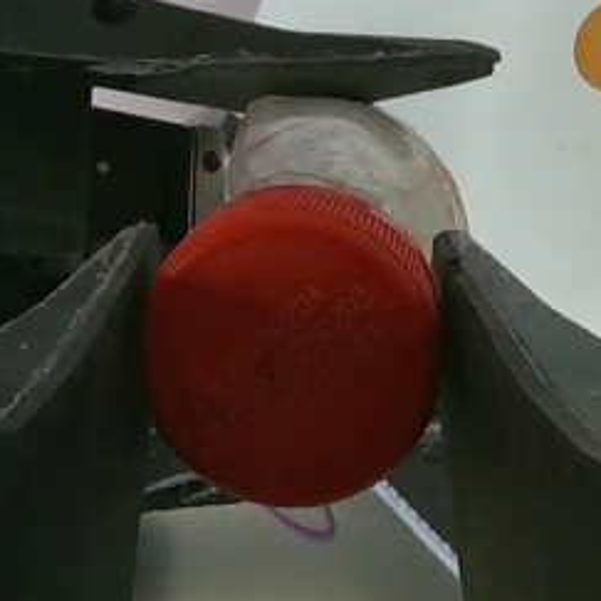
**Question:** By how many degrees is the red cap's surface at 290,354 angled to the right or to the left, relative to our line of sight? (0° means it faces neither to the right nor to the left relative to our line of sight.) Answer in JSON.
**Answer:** {"direction": "left", "degrees": 3}

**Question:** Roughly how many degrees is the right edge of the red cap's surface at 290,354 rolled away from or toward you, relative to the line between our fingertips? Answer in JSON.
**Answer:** {"direction": "toward", "degrees": 1}

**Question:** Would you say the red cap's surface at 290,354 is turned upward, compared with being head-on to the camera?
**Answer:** no

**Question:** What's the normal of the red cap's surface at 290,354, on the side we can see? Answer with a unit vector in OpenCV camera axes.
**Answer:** (-0.04, 0.17, -0.99)

